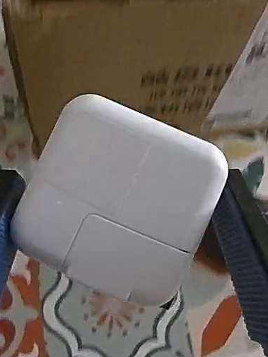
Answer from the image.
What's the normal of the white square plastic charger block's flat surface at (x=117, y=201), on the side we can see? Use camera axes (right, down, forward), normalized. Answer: (0.02, -0.05, -1.00)
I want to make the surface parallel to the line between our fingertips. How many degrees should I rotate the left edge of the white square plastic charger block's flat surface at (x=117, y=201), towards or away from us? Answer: Turn it towards us by 2°
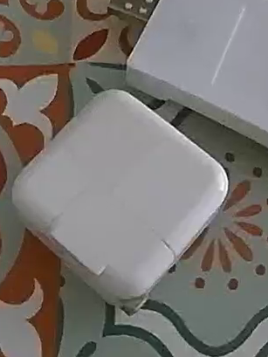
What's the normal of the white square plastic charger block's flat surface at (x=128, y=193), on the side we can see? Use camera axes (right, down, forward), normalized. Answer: (0.07, -0.33, -0.94)
